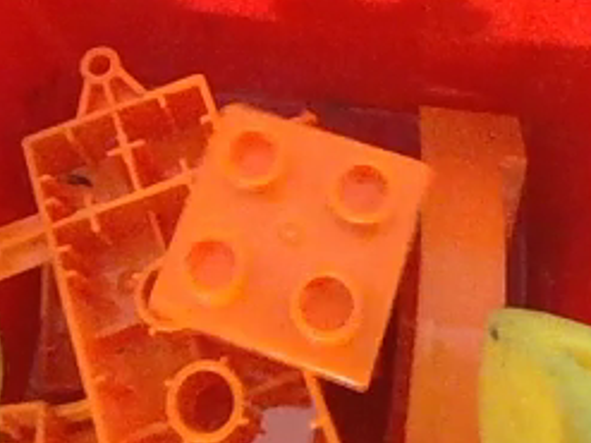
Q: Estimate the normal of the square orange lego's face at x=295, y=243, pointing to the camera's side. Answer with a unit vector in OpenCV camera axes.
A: [-0.01, -0.15, -0.99]
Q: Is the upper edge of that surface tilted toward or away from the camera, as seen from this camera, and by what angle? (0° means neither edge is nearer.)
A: away by 7 degrees
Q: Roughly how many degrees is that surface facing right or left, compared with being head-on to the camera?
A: left by 1 degree
